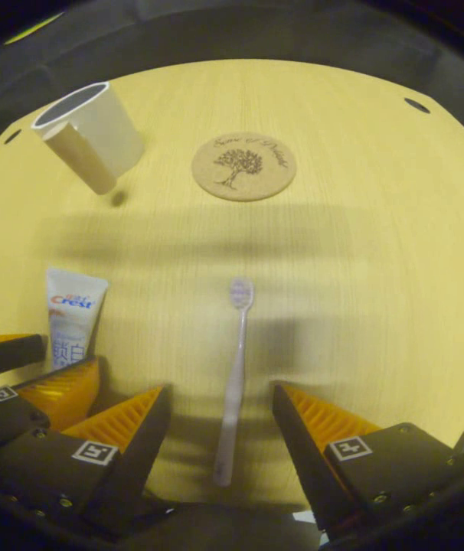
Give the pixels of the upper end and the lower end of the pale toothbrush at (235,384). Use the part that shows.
(246,279) and (220,486)

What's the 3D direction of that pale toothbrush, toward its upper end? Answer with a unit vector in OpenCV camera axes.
(0.09, -0.96, 0.28)

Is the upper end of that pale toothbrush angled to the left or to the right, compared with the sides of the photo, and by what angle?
7° right

